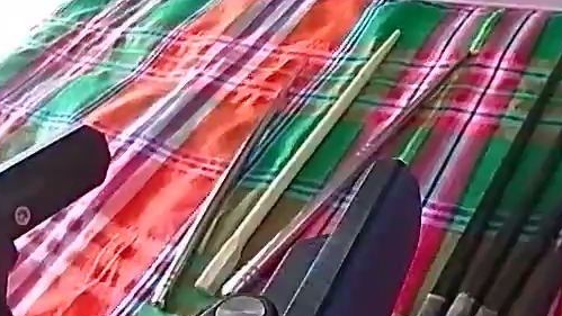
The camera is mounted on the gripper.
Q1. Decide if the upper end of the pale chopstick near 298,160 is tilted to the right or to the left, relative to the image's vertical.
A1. to the right

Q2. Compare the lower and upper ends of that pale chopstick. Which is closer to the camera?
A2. the lower end

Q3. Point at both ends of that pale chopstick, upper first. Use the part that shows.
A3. 398,31 and 203,290

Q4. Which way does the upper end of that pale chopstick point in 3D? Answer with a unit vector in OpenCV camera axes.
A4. [0.52, -0.64, 0.57]

